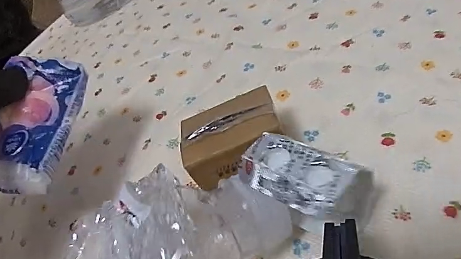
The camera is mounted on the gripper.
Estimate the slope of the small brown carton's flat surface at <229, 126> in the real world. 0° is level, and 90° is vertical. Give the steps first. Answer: Normal (right, down, forward): x=-0.38, y=-0.66, z=-0.64
Up: x=-0.37, y=-0.66, z=-0.65
Result: 1 degree
